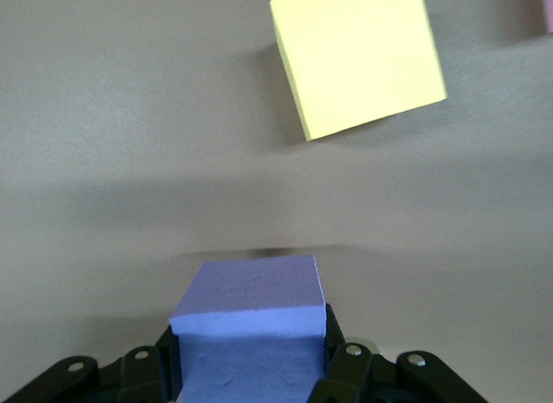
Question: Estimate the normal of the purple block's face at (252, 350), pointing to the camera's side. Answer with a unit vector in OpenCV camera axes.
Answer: x=-0.02, y=0.12, z=-0.99

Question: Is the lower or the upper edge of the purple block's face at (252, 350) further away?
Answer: lower

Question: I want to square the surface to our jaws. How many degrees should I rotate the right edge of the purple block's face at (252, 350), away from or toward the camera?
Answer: turn it 1° away from the camera

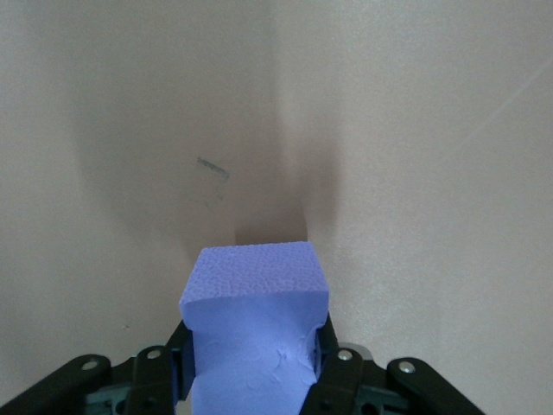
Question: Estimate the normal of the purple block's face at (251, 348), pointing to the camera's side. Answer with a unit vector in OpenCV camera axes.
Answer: x=0.01, y=0.21, z=-0.98

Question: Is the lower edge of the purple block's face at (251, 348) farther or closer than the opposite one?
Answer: farther

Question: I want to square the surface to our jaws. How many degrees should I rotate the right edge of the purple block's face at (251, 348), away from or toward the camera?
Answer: turn it 1° toward the camera

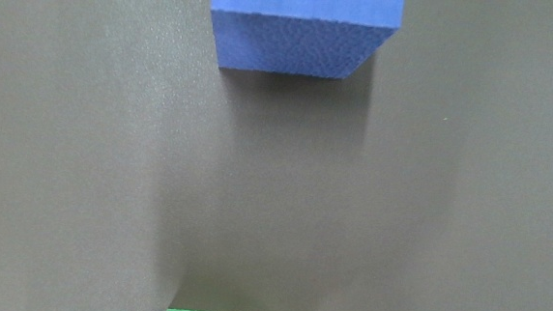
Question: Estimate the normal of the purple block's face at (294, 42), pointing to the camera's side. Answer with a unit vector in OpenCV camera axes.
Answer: x=-0.08, y=0.99, z=-0.09

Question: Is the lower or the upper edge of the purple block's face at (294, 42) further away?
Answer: lower

